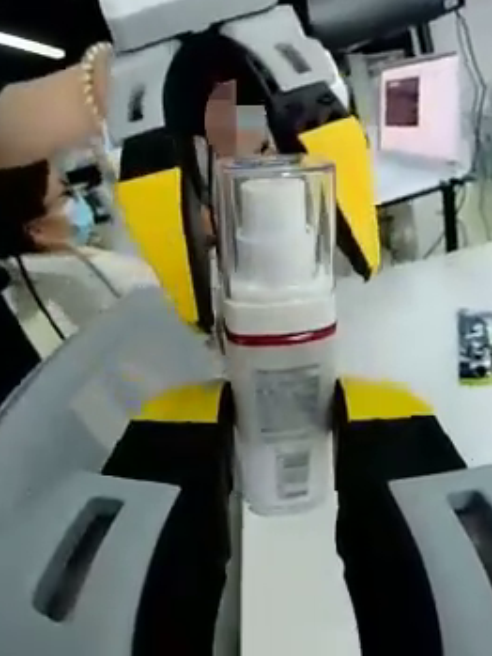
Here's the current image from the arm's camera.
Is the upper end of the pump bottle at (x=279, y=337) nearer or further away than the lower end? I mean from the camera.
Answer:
nearer
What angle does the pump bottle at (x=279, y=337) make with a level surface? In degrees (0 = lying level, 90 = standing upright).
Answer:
78 deg
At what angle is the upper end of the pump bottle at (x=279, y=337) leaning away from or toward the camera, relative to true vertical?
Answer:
5 deg away
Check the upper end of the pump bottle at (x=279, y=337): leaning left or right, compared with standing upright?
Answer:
right
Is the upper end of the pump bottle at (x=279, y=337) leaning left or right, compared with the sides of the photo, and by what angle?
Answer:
1 deg left
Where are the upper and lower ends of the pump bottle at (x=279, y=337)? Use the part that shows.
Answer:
(x=277, y=156) and (x=282, y=515)
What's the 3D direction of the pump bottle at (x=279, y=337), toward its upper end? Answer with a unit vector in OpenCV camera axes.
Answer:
(-0.03, -0.91, -0.41)
